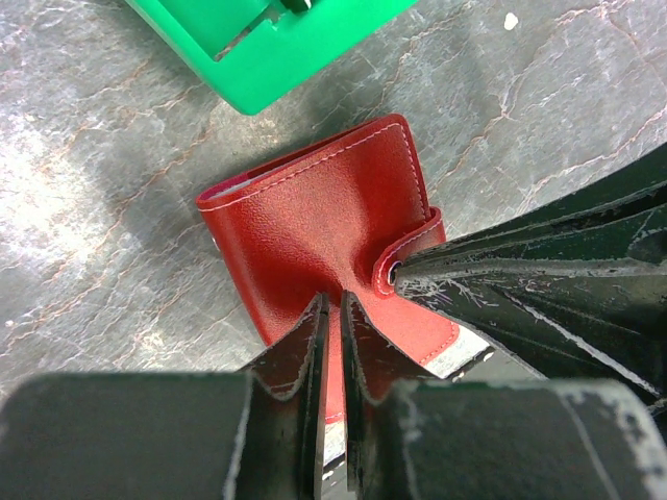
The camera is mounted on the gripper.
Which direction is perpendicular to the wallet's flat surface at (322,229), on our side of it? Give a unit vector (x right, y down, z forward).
(0.39, 0.30, -0.87)
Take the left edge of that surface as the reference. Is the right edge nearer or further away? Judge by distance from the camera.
Further away.
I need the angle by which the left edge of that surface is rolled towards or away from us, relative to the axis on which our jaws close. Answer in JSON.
{"direction": "towards", "degrees": 24}
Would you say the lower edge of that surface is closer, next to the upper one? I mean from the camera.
No.
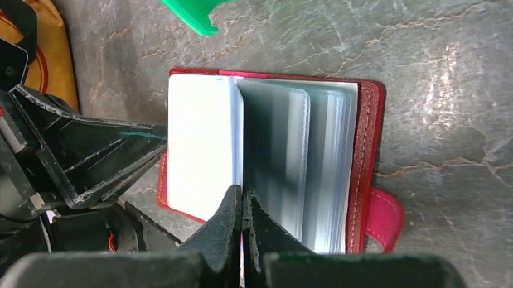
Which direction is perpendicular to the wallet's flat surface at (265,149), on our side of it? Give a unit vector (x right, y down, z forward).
(-0.71, 0.08, -0.70)
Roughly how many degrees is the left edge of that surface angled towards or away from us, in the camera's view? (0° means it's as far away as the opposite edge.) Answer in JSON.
{"direction": "away", "degrees": 44}
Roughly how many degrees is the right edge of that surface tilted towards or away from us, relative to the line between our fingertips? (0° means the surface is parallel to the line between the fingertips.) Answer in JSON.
{"direction": "towards", "degrees": 47}
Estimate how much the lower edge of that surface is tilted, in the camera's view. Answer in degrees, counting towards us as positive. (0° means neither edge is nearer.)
-8
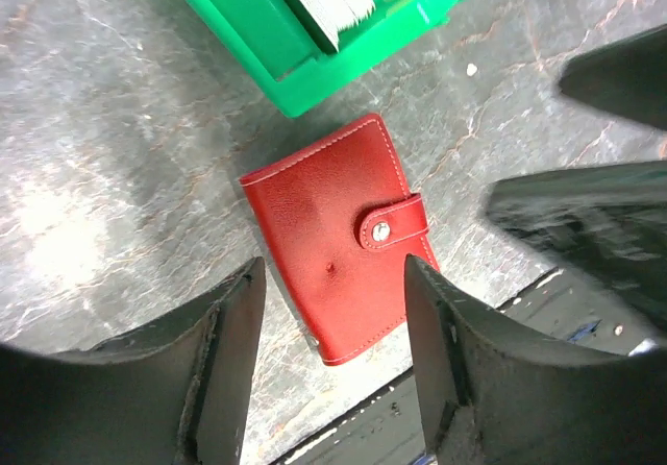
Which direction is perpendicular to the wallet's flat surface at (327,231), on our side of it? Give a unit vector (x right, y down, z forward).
(0.37, 0.16, -0.91)
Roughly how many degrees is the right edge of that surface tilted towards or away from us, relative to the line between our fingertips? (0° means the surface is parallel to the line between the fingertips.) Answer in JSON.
{"direction": "away", "degrees": 22}
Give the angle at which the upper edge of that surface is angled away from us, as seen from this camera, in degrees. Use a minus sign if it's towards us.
-10
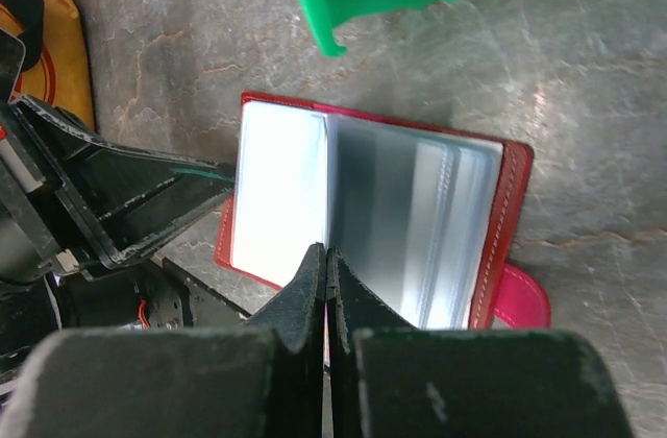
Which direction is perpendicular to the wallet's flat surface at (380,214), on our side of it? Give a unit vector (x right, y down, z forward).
(-0.62, 0.16, -0.77)
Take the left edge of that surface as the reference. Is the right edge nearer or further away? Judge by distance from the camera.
Nearer.
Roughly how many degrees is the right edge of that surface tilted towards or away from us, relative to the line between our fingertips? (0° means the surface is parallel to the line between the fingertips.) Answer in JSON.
{"direction": "towards", "degrees": 39}
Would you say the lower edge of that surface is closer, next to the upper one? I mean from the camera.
No.
